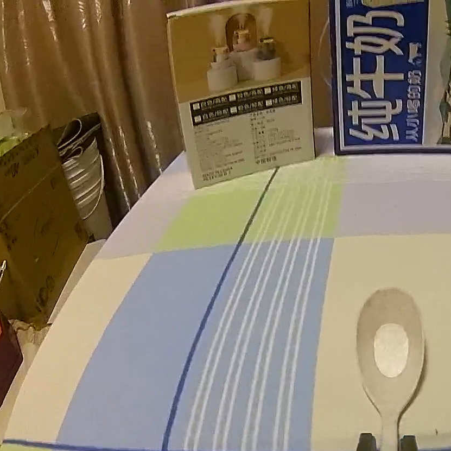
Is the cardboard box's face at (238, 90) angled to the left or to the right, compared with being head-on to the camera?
Right.
